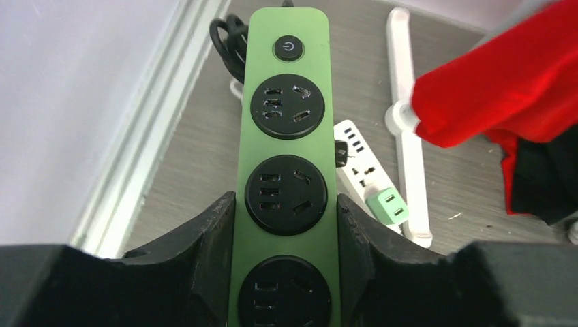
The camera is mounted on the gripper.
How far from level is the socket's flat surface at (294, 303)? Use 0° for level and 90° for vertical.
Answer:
24 degrees
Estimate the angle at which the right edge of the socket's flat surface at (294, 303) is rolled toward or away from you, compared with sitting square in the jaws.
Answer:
toward me by 4 degrees
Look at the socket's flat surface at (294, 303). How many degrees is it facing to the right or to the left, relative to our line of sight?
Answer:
to the left by 3 degrees
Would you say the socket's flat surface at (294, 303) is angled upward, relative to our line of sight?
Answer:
yes
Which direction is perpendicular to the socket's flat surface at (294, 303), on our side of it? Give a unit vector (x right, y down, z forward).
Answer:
x=-0.07, y=-0.61, z=-0.79
